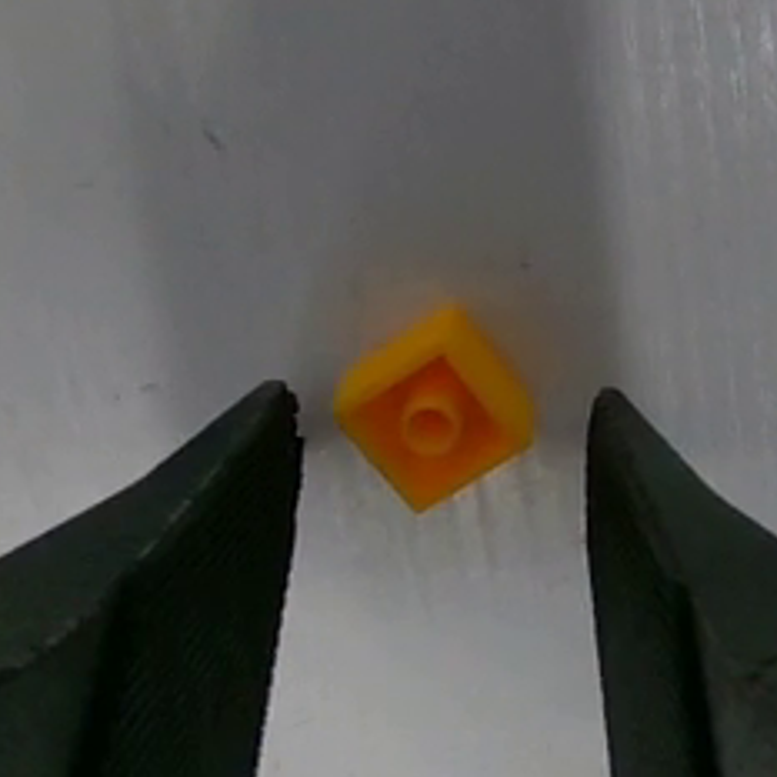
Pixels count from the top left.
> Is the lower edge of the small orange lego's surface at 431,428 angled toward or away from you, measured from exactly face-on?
Away.
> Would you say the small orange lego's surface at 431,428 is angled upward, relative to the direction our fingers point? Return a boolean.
True
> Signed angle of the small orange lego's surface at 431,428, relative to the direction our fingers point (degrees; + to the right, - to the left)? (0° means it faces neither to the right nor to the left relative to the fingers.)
-4
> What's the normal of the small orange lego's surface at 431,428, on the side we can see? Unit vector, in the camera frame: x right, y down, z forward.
x=-0.13, y=0.31, z=-0.94
